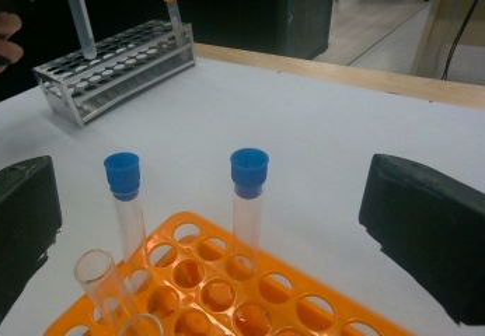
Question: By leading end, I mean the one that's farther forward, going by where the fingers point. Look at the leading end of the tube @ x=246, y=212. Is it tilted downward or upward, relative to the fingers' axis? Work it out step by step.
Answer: Ends: lower x=243, y=279; upper x=249, y=148
Axis, upper to lower (right, down, forward): (-0.02, 0.76, 0.65)
Fingers: (-0.17, -0.29, 0.94)
Result: Down.

